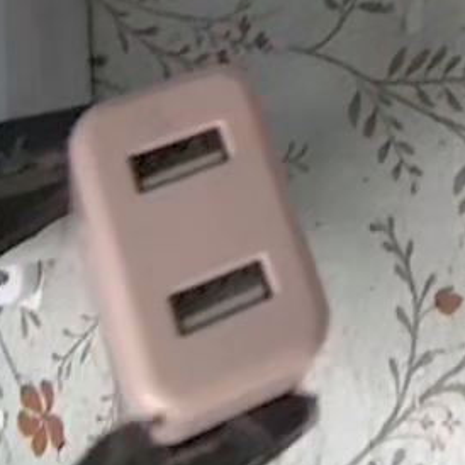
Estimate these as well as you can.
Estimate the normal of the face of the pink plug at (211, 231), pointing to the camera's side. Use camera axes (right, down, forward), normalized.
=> (0.06, -0.23, -0.97)
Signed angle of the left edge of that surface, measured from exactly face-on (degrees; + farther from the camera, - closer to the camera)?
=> -3
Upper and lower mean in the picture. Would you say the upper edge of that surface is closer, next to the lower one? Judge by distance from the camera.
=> Nope.
